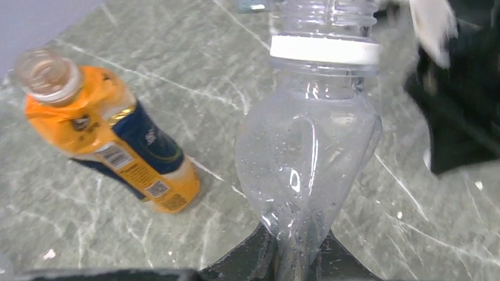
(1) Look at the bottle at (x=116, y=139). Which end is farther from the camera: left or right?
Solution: the right end
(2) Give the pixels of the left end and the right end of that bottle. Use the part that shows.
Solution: (x=19, y=55) and (x=190, y=202)
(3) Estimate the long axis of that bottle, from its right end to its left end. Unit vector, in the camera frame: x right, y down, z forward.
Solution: (-0.26, -0.54, -0.80)
